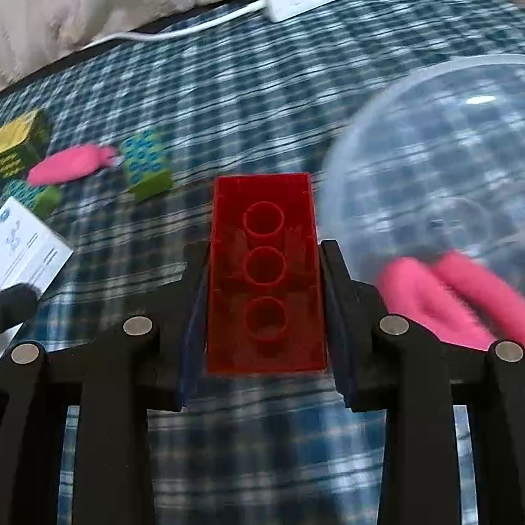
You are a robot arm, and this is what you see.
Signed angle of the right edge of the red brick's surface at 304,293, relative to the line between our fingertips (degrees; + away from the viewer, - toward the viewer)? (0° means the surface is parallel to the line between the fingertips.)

-6

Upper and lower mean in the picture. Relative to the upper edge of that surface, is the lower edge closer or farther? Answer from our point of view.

Closer

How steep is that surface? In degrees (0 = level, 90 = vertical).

13°

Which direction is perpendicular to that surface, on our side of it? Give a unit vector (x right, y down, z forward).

(-0.11, -0.35, -0.93)

